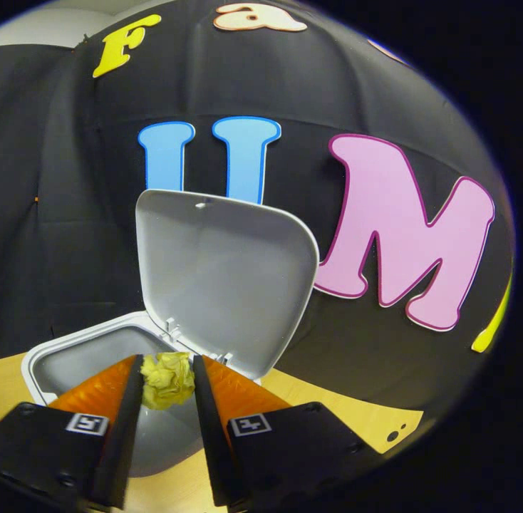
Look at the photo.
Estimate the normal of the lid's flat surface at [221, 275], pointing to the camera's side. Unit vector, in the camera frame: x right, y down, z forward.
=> x=-0.45, y=0.26, z=-0.85
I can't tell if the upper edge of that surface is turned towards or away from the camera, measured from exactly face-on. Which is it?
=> Towards
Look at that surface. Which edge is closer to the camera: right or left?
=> Right
